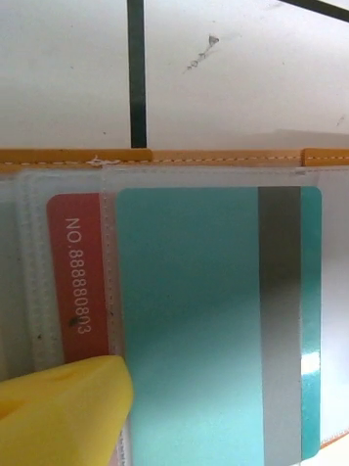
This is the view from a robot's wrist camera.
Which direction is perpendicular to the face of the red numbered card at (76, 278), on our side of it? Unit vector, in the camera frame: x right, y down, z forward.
[0.05, 0.14, -0.99]
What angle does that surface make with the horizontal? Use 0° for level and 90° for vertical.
11 deg
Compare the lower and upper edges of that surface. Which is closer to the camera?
the upper edge
